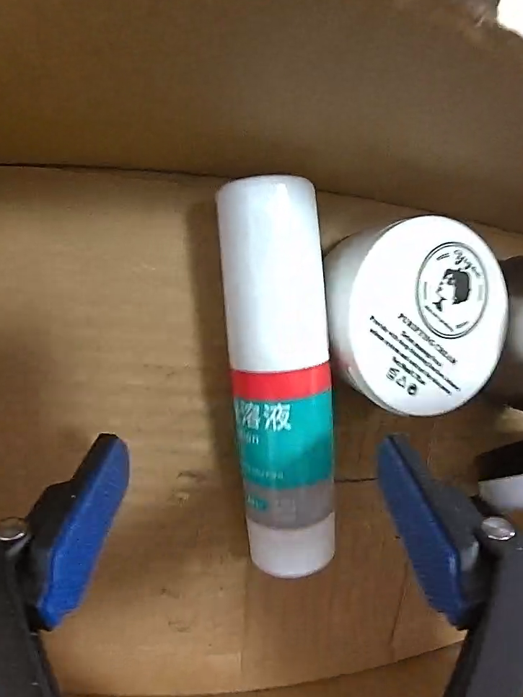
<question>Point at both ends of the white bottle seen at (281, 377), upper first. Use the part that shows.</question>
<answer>(265, 175) and (293, 578)</answer>
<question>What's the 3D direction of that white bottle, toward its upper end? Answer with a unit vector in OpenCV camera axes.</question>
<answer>x=-0.08, y=-0.98, z=-0.16</answer>
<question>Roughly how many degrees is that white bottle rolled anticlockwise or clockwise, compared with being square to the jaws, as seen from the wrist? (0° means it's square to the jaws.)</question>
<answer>anticlockwise by 5 deg</answer>
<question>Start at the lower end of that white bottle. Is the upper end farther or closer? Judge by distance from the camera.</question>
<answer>closer</answer>
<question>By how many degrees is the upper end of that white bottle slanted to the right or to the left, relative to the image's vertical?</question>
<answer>left by 4 deg</answer>
